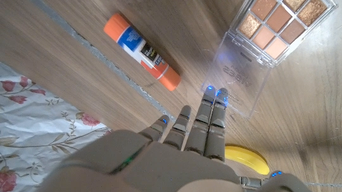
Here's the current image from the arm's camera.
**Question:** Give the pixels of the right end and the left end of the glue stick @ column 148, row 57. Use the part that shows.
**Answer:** column 177, row 85 and column 109, row 20

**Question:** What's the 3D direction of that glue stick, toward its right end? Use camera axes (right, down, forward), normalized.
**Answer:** [0.75, 0.61, 0.26]

